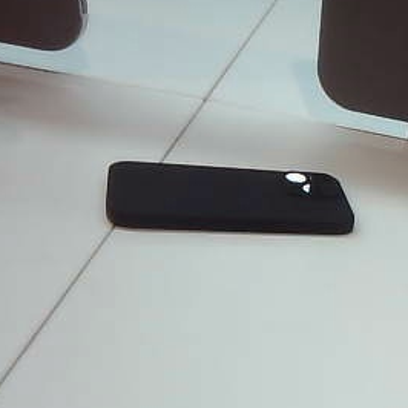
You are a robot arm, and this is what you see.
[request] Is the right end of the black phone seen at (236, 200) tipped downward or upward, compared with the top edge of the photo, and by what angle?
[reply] 3 deg downward
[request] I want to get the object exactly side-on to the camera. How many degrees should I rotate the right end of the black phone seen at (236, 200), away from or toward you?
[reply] turn it 3 deg toward me
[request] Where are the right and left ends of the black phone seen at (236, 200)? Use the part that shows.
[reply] (353, 206) and (105, 192)
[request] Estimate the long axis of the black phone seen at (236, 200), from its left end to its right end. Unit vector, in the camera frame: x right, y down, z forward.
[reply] (1.00, 0.01, 0.01)
